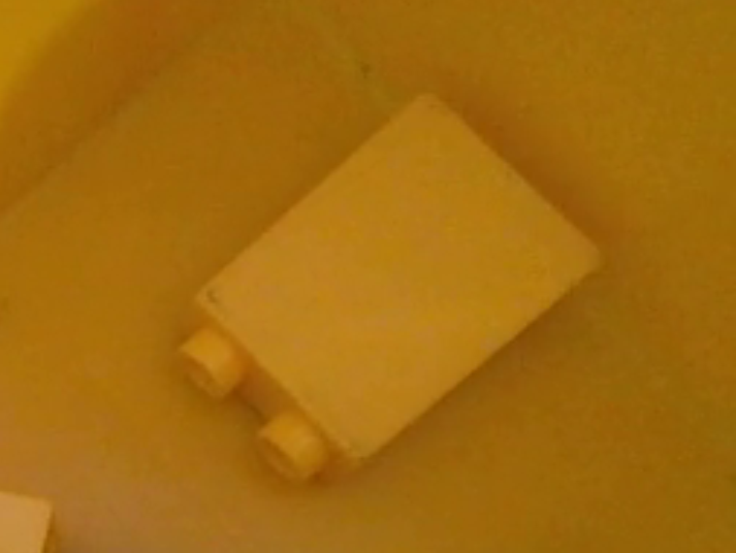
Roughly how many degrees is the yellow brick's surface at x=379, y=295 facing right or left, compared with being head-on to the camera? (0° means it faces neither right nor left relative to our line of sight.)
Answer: 13° right.
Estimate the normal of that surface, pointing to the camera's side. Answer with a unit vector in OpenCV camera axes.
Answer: (0.21, -0.30, -0.93)
